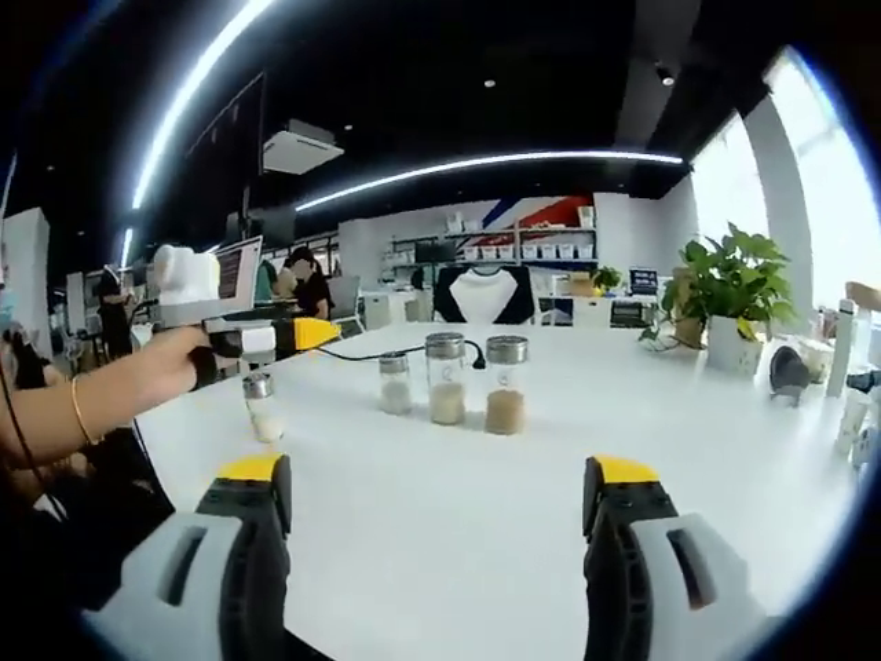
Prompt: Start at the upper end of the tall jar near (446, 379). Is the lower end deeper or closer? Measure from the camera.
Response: Deeper.

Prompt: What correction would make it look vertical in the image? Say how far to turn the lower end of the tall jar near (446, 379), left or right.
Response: Turn it left by 2 deg.

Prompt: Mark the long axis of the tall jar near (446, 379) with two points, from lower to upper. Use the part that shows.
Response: (447, 425) and (444, 333)

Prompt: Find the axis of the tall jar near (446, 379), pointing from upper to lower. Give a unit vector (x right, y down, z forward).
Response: [0.04, 0.98, 0.18]

